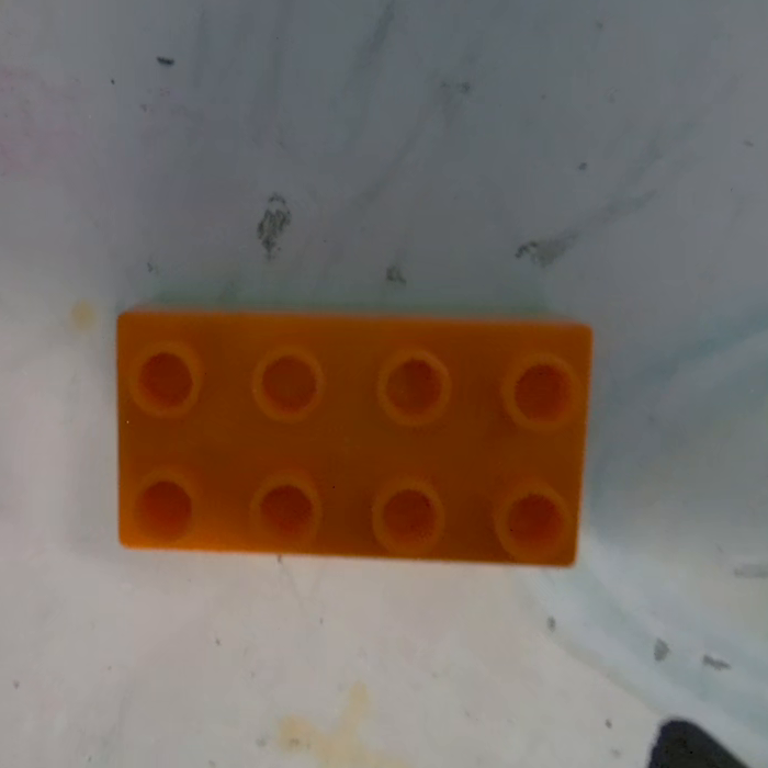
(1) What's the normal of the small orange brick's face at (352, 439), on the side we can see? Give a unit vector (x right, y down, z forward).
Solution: x=0.09, y=0.24, z=-0.97
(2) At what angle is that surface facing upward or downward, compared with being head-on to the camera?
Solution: 18° down
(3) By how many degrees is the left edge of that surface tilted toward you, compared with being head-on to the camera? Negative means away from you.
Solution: 3
